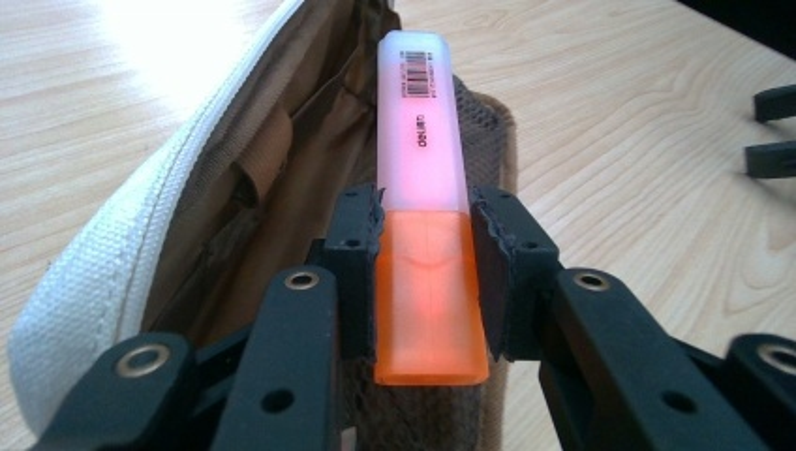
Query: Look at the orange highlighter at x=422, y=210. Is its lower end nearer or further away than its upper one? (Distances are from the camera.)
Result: nearer
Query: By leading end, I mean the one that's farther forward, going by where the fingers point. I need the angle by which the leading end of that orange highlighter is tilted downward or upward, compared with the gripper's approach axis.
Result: 49° up
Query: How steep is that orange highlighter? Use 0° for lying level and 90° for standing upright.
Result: 12°
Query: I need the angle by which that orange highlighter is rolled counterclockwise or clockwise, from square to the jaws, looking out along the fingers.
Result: 4° CCW
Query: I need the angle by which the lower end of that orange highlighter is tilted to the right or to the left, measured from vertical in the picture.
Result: 5° right
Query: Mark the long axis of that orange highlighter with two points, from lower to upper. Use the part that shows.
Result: x=438, y=386 and x=405, y=31
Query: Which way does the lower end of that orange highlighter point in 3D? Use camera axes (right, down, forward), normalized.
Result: (0.06, 0.91, -0.41)
